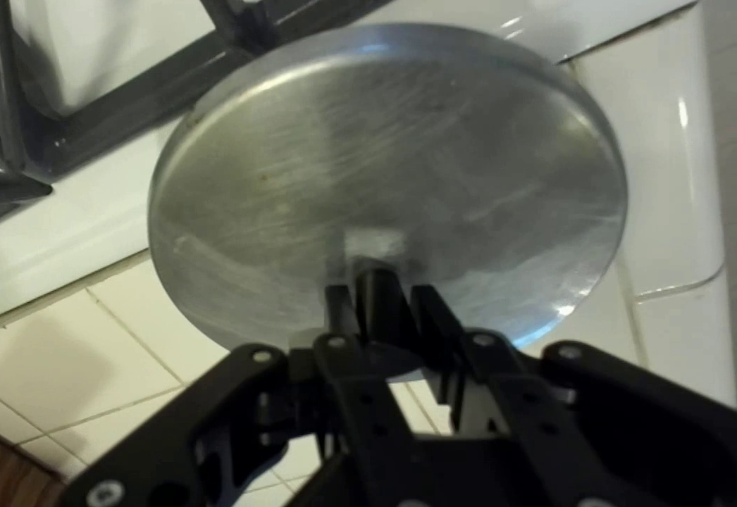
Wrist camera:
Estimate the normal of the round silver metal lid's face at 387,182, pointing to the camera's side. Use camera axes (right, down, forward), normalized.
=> [0.08, 0.66, -0.75]
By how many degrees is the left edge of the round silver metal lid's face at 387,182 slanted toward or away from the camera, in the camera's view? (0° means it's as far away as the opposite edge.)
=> 8 deg toward the camera
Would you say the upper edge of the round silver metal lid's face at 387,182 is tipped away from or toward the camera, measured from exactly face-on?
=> toward the camera
